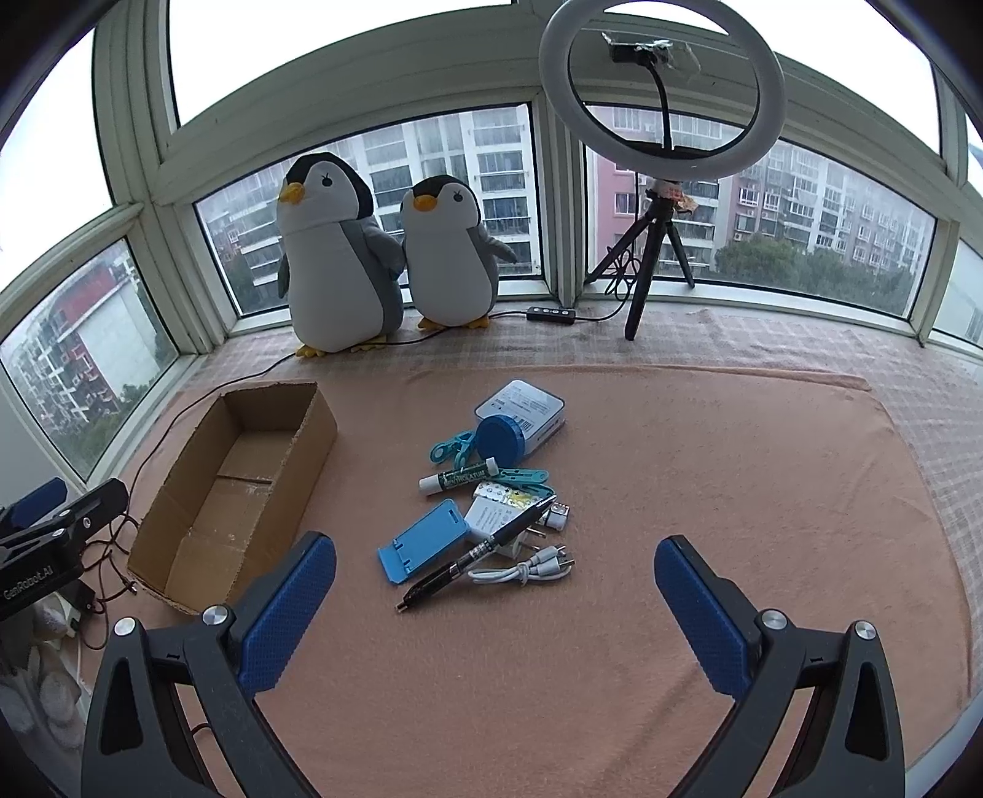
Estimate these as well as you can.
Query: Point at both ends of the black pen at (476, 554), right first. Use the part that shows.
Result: (556, 496) and (395, 607)
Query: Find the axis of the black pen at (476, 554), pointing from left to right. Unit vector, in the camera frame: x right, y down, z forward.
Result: (0.81, -0.57, 0.12)
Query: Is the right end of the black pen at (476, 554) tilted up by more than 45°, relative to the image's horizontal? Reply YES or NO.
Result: NO
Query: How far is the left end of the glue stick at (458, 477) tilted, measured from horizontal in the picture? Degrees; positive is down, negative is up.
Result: 15
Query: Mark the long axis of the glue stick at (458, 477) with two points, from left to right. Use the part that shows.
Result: (419, 487) and (498, 467)
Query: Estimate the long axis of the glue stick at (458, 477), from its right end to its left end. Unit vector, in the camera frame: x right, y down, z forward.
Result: (-0.96, 0.27, 0.05)
